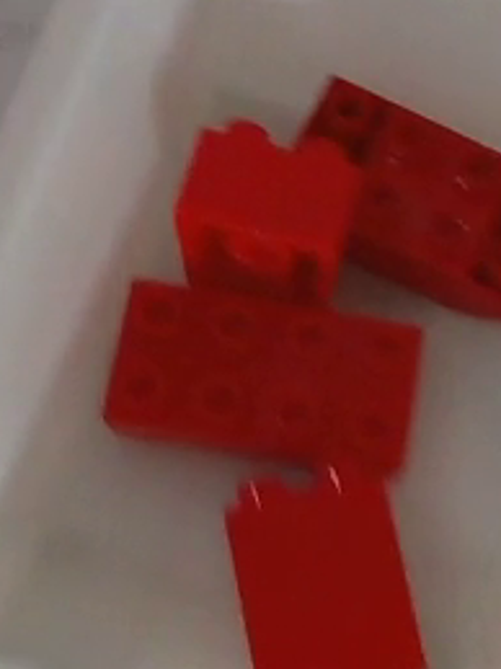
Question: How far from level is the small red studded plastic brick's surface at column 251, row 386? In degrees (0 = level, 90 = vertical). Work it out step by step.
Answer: Normal (right, down, forward): x=-0.04, y=-0.25, z=-0.97
Up: x=-0.02, y=-0.29, z=-0.96
Result: 2 degrees.

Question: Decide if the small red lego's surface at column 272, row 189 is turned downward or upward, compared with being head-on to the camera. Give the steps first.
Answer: Normal (right, down, forward): x=-0.03, y=-0.29, z=-0.96
Result: Up.

